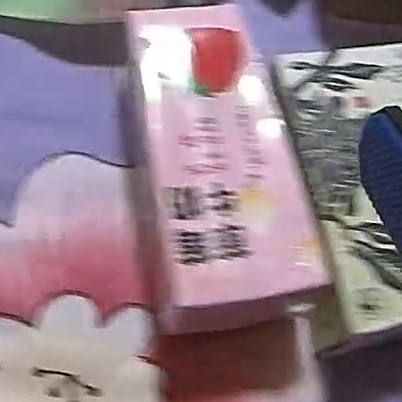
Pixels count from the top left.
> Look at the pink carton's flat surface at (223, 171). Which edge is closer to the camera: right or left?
Left.
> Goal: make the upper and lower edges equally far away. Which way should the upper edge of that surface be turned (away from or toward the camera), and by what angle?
Turn it toward the camera by 28 degrees.
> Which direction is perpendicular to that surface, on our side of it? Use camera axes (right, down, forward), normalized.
(0.17, -0.42, -0.89)
